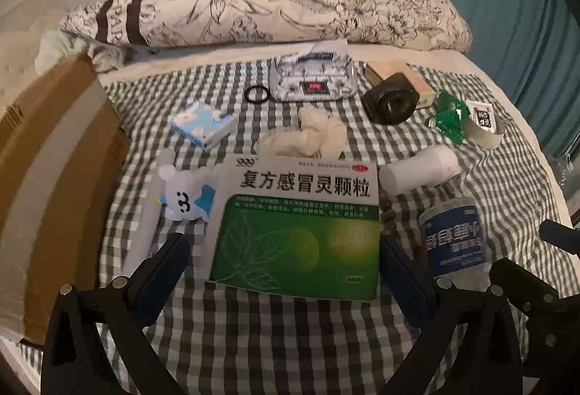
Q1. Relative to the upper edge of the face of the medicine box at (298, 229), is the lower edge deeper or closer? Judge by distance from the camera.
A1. closer

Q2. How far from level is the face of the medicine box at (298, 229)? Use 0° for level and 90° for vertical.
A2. 8 deg

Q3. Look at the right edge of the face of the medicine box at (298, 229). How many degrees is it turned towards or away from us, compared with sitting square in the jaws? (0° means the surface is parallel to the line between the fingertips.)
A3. towards by 7 deg

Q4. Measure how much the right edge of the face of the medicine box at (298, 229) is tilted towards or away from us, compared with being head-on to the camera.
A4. towards by 2 deg

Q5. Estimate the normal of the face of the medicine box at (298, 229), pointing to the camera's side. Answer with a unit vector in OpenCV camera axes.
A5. [-0.07, -0.38, -0.92]

